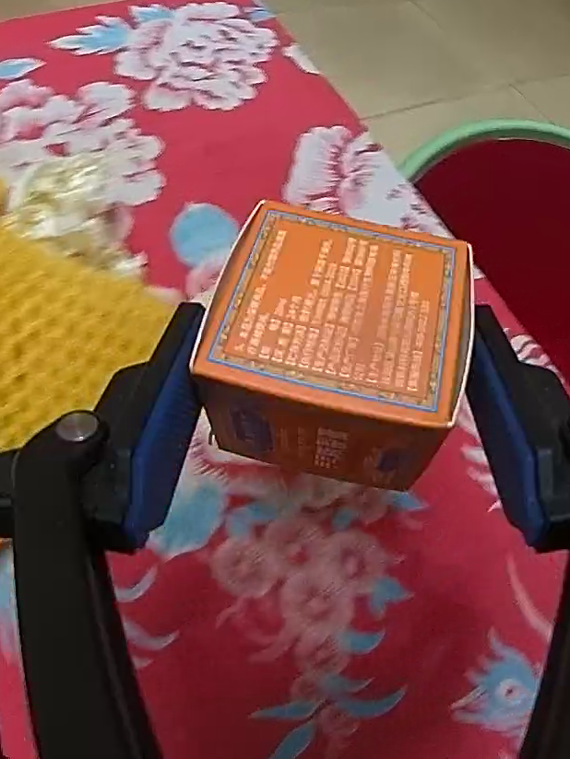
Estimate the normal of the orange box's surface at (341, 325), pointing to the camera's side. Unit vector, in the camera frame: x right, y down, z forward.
x=-0.01, y=-0.44, z=-0.90
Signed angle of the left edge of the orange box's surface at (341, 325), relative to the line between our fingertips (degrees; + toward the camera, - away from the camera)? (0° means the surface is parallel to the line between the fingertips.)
3
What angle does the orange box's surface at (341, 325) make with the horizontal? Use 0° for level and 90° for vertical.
5°
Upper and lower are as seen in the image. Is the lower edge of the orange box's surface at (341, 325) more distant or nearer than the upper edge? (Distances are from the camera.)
nearer
